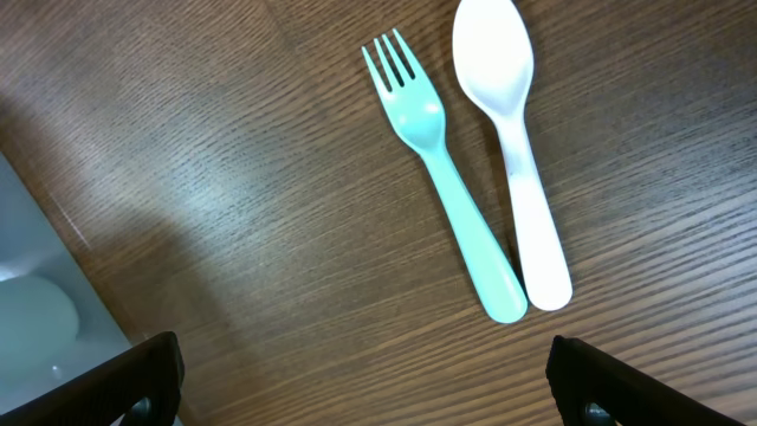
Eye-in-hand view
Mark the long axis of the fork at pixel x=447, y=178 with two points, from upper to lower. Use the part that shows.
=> x=381, y=35 and x=512, y=322
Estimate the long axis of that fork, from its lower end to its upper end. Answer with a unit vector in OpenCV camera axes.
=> [-0.44, -0.87, -0.20]
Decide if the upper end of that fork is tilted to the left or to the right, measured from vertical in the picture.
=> To the left.
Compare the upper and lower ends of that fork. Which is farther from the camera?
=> The lower end.
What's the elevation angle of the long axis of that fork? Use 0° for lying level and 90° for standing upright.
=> 0°.
